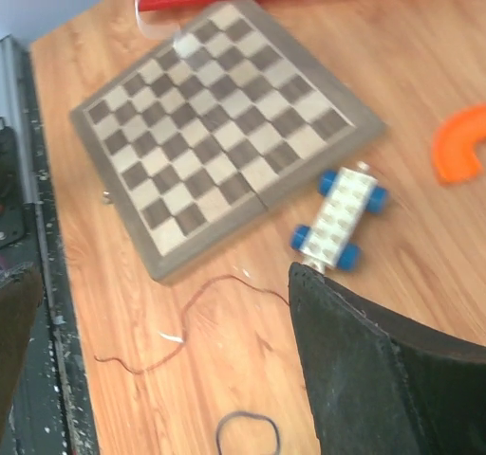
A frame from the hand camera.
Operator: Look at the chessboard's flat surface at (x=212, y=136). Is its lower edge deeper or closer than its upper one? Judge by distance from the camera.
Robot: closer
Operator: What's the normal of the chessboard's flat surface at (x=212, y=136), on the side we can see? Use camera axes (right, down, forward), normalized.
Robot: x=-0.22, y=-0.32, z=-0.92
